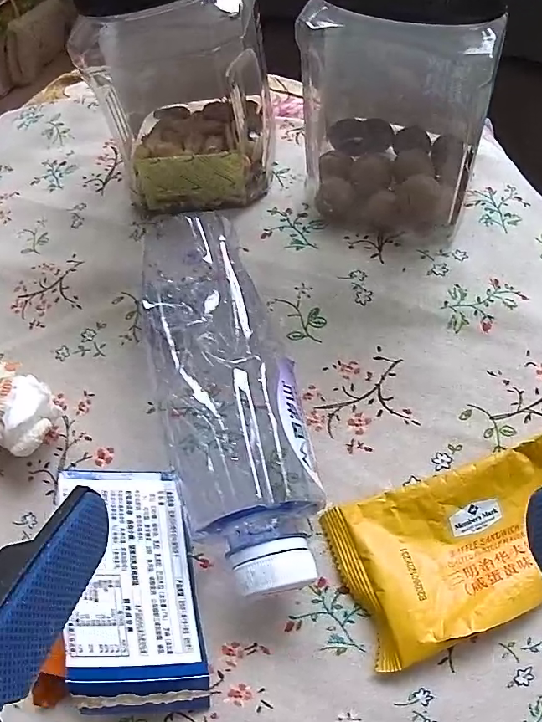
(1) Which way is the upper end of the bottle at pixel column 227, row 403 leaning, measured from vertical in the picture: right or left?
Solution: left
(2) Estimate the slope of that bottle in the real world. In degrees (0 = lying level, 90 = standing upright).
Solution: 0°
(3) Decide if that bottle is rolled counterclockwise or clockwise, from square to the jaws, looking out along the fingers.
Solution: counterclockwise
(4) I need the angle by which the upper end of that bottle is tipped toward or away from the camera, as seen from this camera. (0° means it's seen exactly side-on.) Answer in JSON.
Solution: {"direction": "away", "degrees": 30}
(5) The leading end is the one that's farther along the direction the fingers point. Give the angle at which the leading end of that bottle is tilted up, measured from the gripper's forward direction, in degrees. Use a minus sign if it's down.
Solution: 45
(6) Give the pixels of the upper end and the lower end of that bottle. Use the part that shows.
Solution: column 179, row 214 and column 286, row 589
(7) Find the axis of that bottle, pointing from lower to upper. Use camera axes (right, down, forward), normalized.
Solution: x=-0.28, y=-0.83, z=0.49
